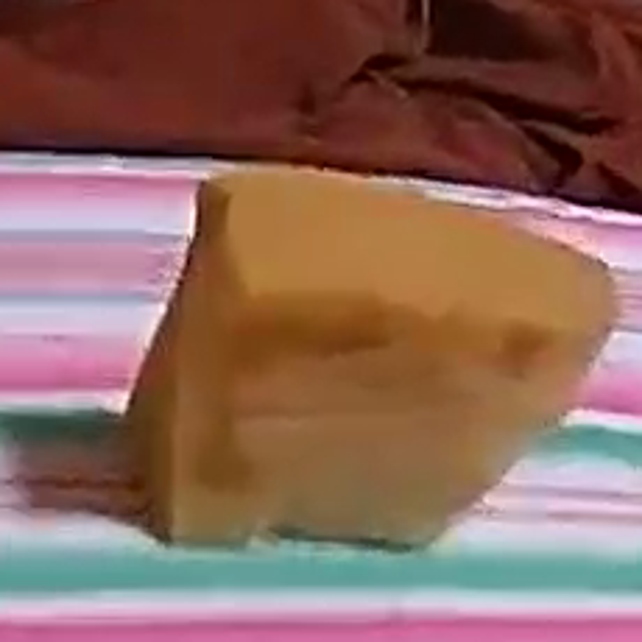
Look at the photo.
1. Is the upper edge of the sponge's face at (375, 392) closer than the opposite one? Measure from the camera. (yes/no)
yes
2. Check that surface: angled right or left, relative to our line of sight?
right
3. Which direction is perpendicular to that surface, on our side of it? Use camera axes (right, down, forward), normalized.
[0.35, 0.55, -0.76]
